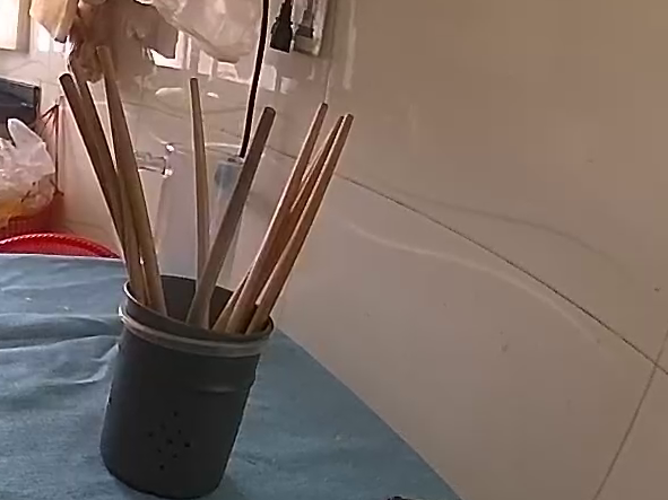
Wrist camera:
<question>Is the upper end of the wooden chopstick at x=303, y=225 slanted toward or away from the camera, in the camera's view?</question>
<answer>away from the camera</answer>
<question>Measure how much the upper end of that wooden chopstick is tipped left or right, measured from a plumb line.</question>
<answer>11° right</answer>
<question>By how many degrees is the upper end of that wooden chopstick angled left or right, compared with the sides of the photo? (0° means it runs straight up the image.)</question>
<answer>23° right</answer>
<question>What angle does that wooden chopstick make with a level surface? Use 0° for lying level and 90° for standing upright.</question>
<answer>63°</answer>
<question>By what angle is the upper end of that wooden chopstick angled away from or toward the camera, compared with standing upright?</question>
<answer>25° away from the camera</answer>
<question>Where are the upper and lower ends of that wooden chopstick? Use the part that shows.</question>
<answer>x=348, y=114 and x=252, y=335</answer>
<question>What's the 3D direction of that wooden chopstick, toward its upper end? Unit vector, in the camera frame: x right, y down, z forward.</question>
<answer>x=0.43, y=-0.86, z=0.27</answer>
